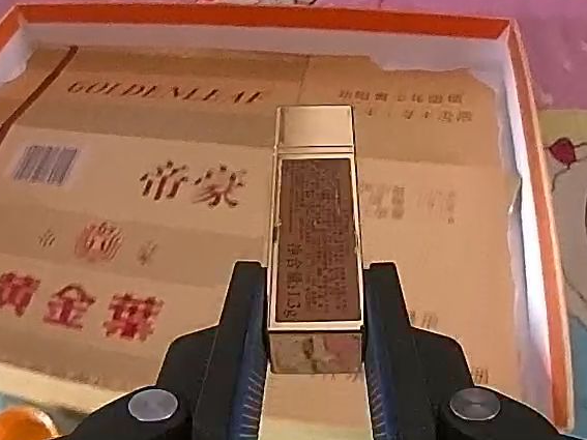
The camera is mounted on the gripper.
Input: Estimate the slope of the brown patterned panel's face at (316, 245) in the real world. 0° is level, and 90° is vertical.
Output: 8°
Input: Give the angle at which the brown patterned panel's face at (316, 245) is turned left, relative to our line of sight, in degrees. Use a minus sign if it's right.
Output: 4
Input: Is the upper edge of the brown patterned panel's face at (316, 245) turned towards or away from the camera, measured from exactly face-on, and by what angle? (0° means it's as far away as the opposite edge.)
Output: 30° away from the camera
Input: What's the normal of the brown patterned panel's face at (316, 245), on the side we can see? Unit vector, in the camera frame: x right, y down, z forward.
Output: x=-0.09, y=-0.53, z=-0.84
